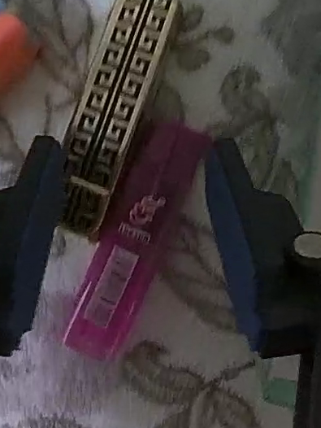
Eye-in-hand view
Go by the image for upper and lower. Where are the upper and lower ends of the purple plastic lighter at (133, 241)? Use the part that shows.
(180, 124) and (82, 354)
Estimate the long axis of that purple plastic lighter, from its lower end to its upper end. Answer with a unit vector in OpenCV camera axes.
(0.37, -0.93, -0.06)
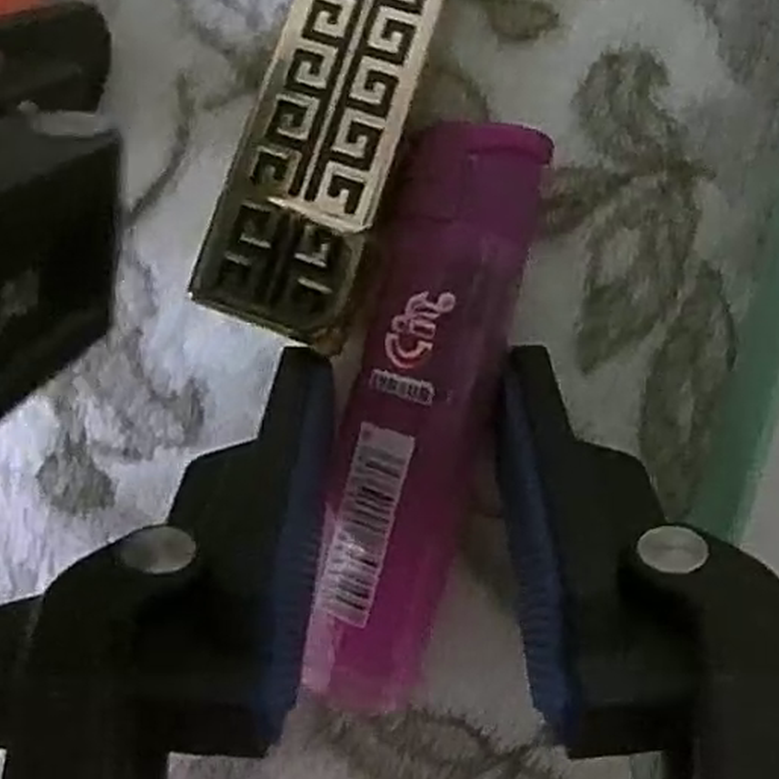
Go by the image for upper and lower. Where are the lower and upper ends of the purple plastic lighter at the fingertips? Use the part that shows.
(348, 709) and (482, 118)
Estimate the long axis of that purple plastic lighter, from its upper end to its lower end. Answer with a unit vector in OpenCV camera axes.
(-0.22, 0.97, 0.04)
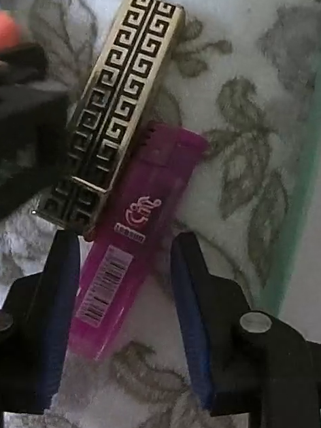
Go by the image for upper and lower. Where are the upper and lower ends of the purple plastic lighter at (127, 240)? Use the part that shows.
(171, 123) and (80, 355)
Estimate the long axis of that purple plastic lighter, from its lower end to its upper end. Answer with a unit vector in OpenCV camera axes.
(0.35, -0.94, -0.02)
